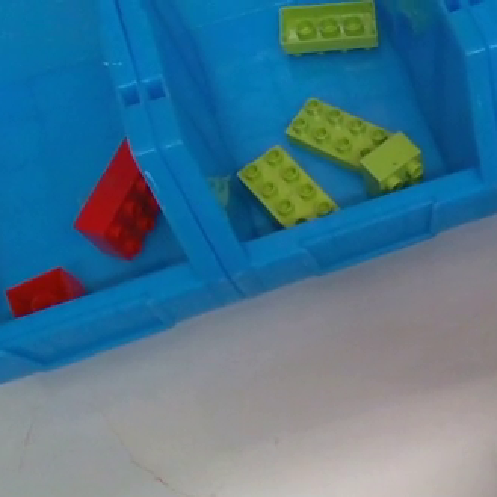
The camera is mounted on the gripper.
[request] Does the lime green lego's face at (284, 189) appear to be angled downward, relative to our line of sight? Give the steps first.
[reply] Normal (right, down, forward): x=-0.29, y=-0.46, z=-0.84
Result: No
